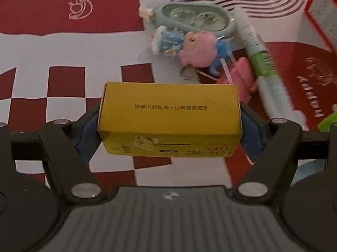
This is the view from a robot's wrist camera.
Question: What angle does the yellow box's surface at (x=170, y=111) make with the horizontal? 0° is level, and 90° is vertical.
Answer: 4 degrees

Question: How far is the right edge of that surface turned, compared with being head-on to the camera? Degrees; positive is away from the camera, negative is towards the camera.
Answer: 2

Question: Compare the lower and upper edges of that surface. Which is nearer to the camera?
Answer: lower

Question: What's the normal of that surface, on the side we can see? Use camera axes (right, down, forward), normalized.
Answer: (0.02, -0.42, -0.91)

